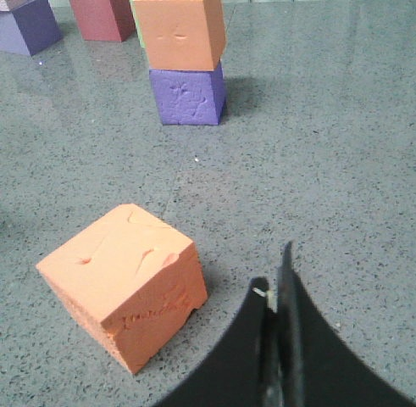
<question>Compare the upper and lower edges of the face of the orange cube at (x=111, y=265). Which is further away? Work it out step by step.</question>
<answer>Normal (right, down, forward): (-0.14, -0.71, -0.69)
Result: the upper edge</answer>
